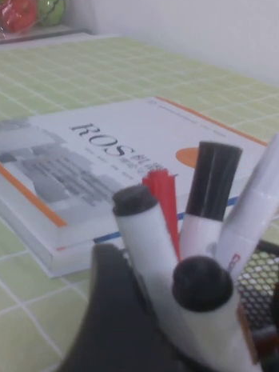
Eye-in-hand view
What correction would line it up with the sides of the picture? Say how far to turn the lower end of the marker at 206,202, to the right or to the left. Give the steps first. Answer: Ends: lower 193,261; upper 220,143
Result: turn it right by 12°
